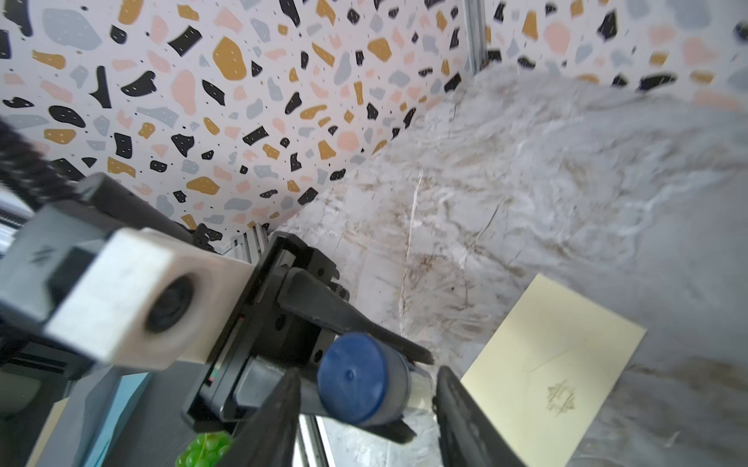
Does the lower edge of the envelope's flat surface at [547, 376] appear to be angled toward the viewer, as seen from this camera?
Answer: yes
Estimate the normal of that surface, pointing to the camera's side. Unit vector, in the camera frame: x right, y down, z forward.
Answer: [-0.37, -0.58, -0.72]
